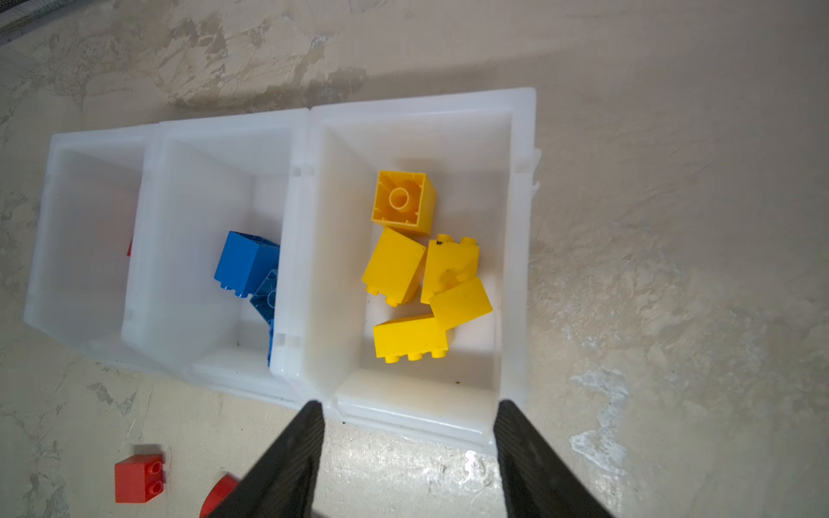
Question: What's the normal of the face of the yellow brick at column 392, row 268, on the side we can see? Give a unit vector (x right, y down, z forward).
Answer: [-0.24, -0.05, -0.97]

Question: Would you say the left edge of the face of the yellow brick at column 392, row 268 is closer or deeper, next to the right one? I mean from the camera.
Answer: Deeper.

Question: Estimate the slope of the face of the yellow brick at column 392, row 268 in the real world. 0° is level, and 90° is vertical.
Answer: 2 degrees.

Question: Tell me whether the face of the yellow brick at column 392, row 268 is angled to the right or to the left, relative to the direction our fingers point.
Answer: Left.

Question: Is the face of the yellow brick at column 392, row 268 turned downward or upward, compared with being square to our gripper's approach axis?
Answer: Up.

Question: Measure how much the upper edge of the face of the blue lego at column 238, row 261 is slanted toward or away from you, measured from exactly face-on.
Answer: Away by 5 degrees.

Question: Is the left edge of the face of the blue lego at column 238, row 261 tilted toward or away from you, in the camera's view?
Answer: Away.

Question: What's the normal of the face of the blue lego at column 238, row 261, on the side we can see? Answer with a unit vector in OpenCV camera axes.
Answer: [-0.24, -0.06, -0.97]

